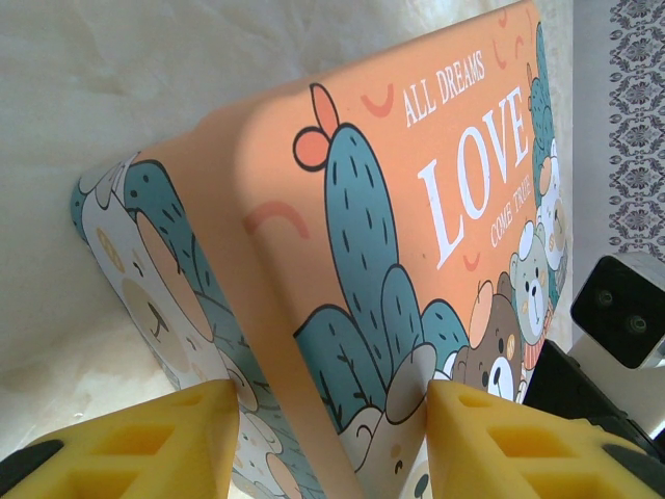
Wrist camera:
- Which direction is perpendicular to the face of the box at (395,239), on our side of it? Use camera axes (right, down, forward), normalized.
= x=0.76, y=0.01, z=-0.66
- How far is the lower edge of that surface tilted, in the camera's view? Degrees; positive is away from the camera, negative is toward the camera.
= 0
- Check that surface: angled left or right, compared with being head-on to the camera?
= Right
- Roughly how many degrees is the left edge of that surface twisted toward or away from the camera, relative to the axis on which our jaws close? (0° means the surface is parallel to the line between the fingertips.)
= 48 degrees toward
